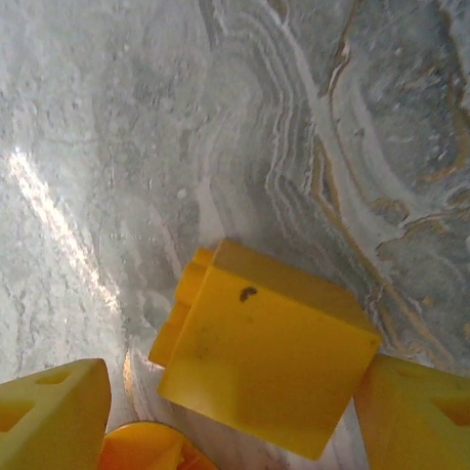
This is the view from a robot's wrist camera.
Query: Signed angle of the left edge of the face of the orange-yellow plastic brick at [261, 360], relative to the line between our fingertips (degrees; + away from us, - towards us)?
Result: 4
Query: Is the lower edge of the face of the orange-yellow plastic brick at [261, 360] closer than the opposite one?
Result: no
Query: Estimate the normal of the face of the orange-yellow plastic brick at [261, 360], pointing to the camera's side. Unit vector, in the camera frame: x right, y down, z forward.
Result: [-0.06, 0.20, -0.98]
